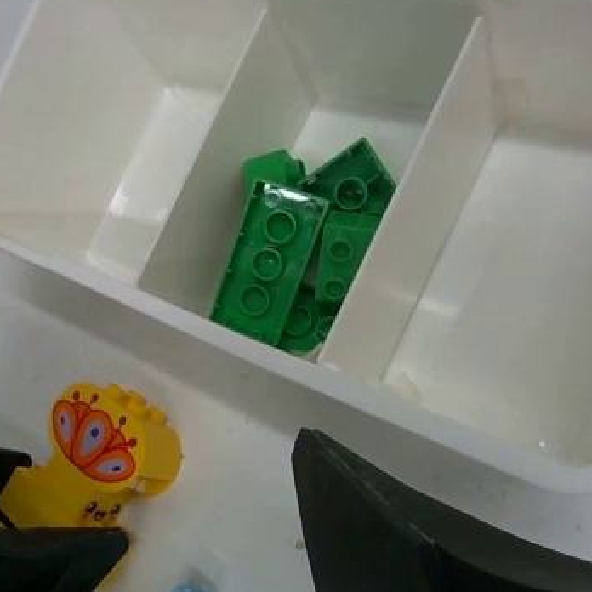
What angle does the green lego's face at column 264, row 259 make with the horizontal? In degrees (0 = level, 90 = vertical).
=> 28°
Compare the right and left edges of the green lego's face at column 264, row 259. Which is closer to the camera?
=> The right edge
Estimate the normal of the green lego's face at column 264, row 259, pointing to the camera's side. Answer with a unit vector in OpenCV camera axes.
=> (-0.22, 0.13, -0.97)
